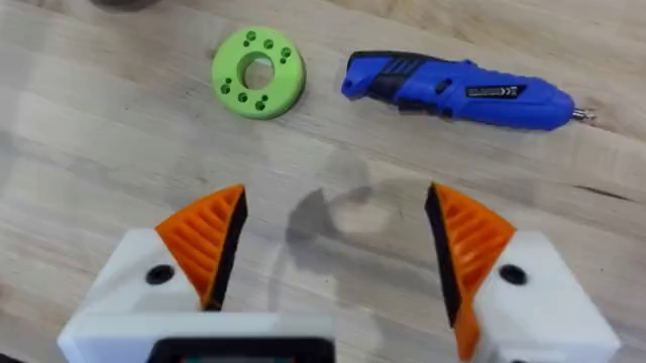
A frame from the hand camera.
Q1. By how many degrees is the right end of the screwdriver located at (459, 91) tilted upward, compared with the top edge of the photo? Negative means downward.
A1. -12

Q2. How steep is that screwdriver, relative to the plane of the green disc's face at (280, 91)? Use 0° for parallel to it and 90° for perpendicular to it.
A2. 2°.

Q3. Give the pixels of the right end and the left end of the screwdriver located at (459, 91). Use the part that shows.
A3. (594, 120) and (345, 67)

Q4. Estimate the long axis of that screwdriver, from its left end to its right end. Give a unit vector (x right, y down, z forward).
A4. [0.96, 0.24, -0.13]

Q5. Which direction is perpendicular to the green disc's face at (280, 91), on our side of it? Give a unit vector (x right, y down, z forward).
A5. [-0.09, -0.02, -1.00]

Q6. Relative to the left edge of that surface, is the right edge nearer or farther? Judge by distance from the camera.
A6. Nearer.

